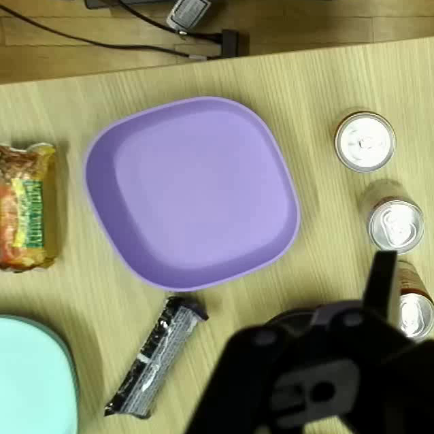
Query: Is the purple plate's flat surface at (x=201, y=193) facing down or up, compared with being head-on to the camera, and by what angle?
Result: 11 degrees down
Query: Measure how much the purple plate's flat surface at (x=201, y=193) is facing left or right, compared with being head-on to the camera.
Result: 12 degrees left
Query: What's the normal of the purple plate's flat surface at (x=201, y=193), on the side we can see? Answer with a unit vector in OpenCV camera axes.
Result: [-0.18, 0.23, -0.96]
